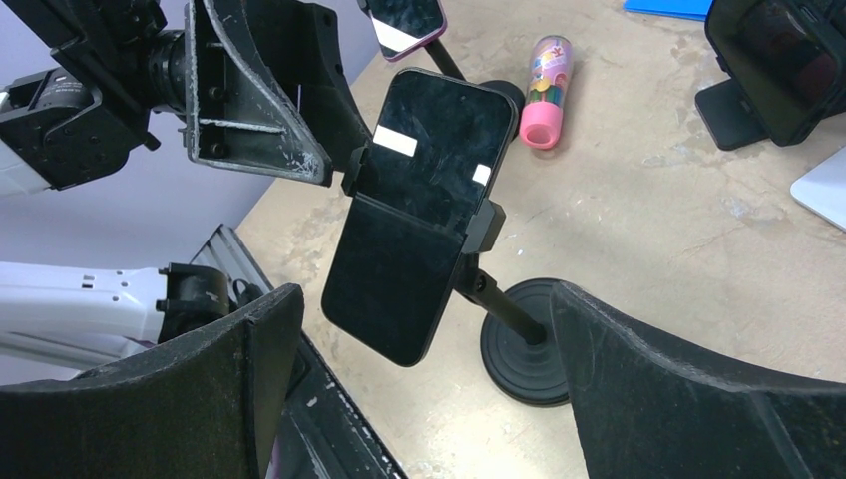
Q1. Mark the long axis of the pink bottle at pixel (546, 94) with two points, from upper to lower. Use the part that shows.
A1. (557, 36) and (536, 148)

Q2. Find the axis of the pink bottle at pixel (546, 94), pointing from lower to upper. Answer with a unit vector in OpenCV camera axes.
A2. x=0.24, y=-0.93, z=0.29

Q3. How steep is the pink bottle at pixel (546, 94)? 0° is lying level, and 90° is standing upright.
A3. 4°

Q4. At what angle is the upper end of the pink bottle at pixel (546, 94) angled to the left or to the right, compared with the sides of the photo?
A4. 11° right

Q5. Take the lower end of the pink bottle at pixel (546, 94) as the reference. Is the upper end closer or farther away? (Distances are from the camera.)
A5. farther away

